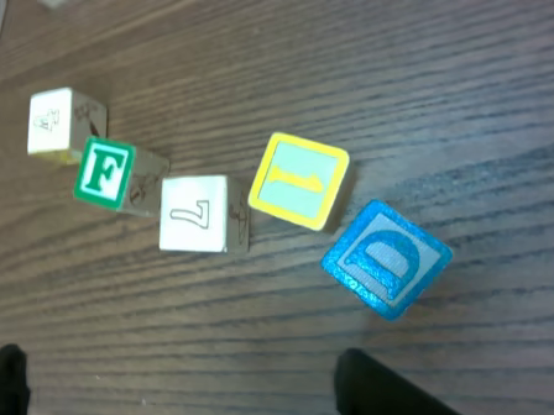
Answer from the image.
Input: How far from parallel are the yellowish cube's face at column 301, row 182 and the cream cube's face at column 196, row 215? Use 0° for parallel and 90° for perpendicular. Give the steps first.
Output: Normal (right, down, forward): (-0.27, -0.11, -0.96)
Other normal: (-0.25, -0.12, -0.96)
Result: 1°
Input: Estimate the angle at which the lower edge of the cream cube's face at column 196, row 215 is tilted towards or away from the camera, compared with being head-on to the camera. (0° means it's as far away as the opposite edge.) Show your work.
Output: Normal (right, down, forward): (-0.25, -0.12, -0.96)
Result: towards by 6°
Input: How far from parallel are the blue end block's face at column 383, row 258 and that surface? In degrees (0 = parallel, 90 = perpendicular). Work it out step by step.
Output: Normal (right, down, forward): (-0.23, -0.10, -0.97)
Other normal: (-0.25, -0.12, -0.96)
Result: 1°
